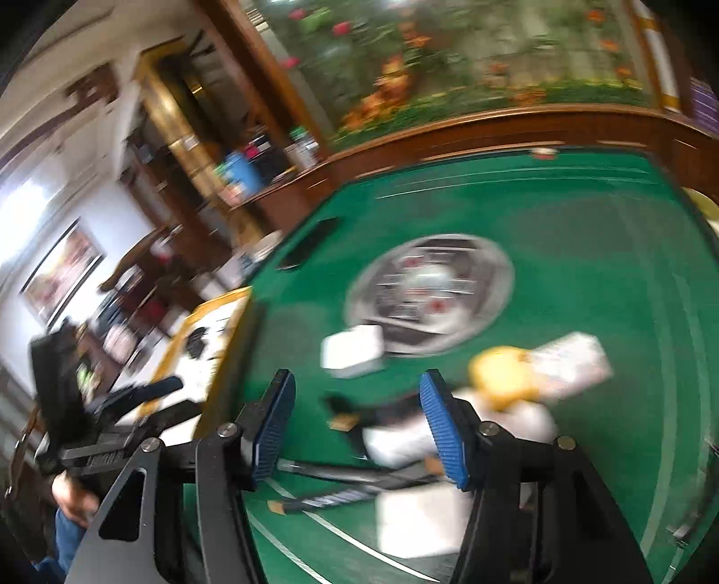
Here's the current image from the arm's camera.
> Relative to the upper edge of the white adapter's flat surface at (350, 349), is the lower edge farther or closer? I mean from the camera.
closer
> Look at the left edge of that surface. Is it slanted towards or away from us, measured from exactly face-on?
away
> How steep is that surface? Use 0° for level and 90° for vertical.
4°
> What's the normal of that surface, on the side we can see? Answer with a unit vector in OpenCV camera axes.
(-0.47, -0.64, -0.61)
